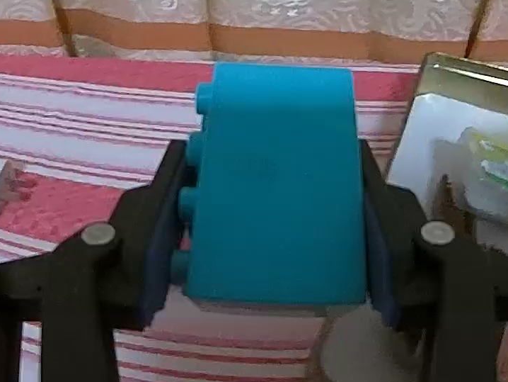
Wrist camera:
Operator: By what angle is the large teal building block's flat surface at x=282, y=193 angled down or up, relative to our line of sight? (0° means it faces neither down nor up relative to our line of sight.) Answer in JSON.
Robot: {"direction": "up", "degrees": 22}
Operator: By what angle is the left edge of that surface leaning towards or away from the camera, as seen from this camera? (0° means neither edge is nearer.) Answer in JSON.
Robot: {"direction": "towards", "degrees": 3}
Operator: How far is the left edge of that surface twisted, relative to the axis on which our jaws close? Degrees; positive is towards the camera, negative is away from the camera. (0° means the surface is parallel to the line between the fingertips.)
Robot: 0
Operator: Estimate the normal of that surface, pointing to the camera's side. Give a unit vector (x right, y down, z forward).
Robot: x=-0.01, y=-0.38, z=-0.93
